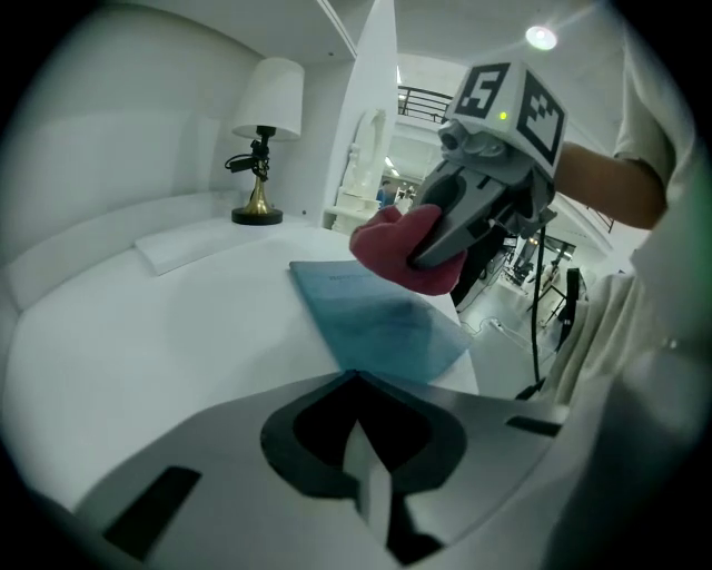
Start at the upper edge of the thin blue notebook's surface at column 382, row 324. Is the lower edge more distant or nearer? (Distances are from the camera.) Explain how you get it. Normal (right, down, forward): x=0.22, y=-0.84, z=-0.50
Result: Nearer.
